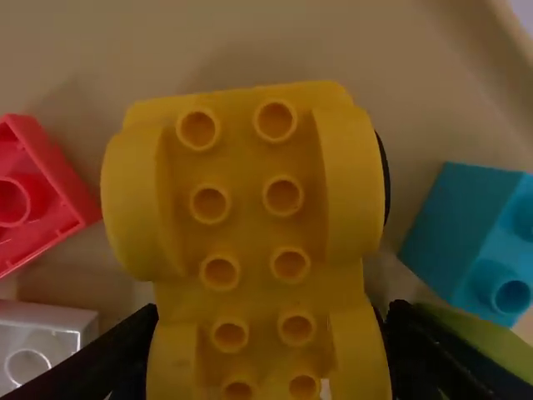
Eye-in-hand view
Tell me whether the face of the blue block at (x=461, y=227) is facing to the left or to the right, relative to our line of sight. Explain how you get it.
Normal (right, down, forward): x=-0.91, y=-0.37, z=-0.18
Result: Left
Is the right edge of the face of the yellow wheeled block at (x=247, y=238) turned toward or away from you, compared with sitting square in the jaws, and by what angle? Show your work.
Normal (right, down, forward): x=-0.01, y=0.18, z=-0.98
Line between the fingertips: x=1.00, y=-0.01, z=-0.03
Result: Away by 1°
